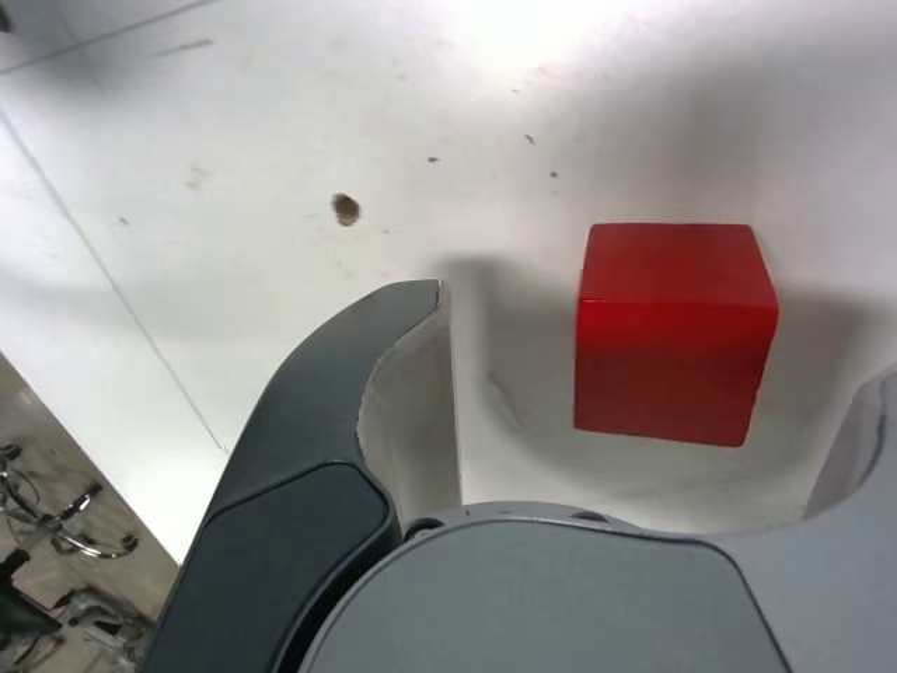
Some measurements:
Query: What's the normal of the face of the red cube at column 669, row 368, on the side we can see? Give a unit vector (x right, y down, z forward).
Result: x=-0.29, y=0.55, z=-0.78
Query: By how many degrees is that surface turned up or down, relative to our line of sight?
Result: down by 36 degrees
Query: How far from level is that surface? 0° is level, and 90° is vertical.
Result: 2 degrees
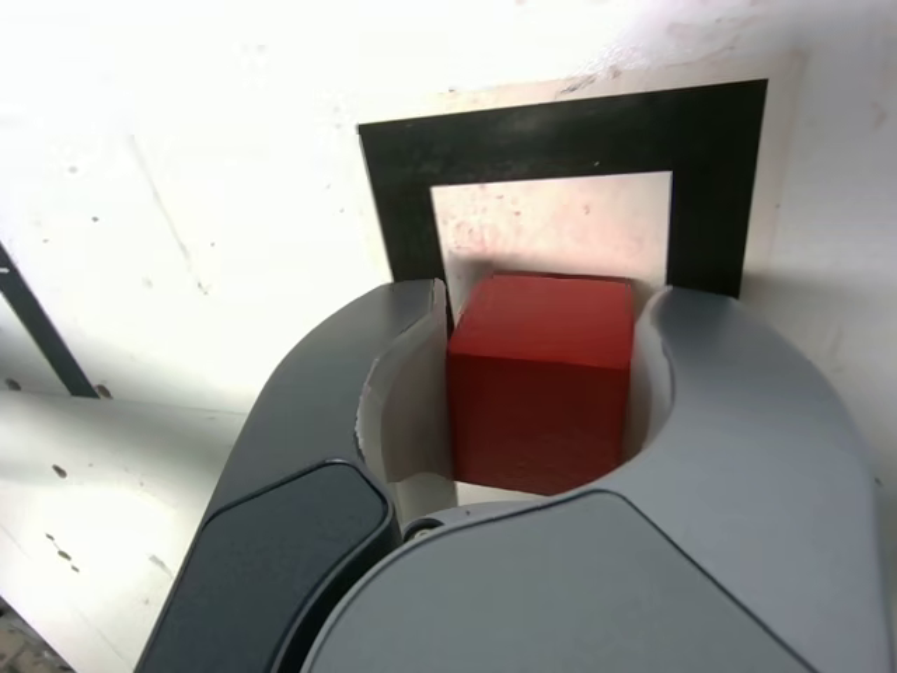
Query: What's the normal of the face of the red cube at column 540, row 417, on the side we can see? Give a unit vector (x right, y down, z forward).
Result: x=-0.29, y=0.41, z=-0.86
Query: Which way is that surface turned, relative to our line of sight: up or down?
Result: down
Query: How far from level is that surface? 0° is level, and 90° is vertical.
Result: 9 degrees
